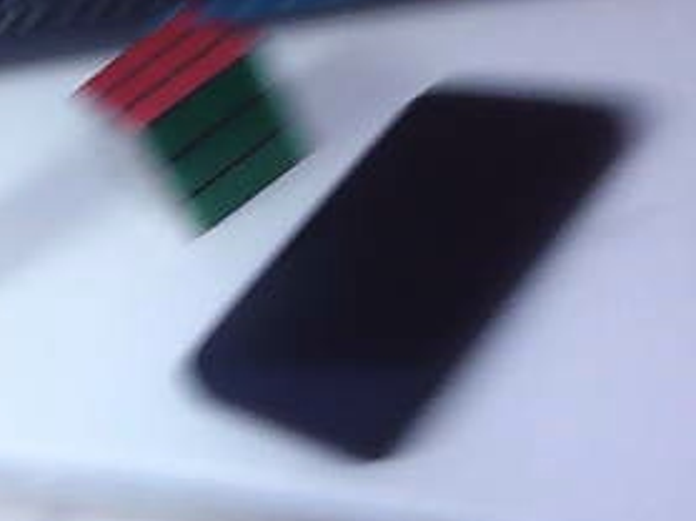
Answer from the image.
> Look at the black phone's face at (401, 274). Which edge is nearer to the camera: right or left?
Right
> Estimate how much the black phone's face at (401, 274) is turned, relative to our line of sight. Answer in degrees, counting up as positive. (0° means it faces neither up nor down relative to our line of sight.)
46
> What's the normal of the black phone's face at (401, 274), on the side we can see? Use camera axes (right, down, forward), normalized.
(-0.29, -0.70, -0.65)
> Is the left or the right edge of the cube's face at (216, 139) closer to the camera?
Left
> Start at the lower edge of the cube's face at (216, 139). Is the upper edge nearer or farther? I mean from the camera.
Nearer
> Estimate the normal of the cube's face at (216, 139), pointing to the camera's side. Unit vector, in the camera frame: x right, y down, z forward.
(0.62, 0.39, -0.69)
